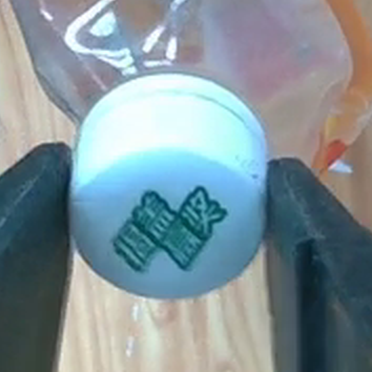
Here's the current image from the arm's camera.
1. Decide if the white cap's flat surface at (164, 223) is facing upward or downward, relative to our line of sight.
Downward
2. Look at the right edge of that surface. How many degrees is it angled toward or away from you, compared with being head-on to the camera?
Toward me by 1 degree
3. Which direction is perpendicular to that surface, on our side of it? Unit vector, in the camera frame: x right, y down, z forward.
x=0.00, y=0.49, z=-0.87
